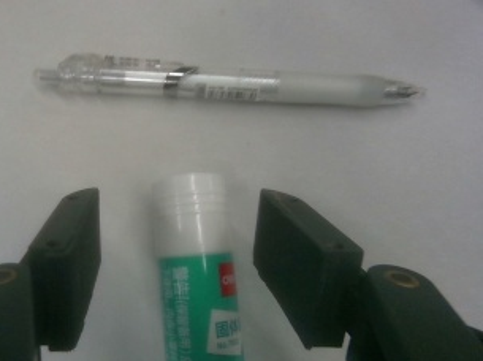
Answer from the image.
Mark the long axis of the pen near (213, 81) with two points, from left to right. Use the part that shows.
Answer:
(35, 68) and (421, 98)
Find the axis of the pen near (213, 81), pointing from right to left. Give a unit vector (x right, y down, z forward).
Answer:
[-0.98, -0.10, -0.18]
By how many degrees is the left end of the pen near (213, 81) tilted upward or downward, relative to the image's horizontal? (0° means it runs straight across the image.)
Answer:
4 deg up.
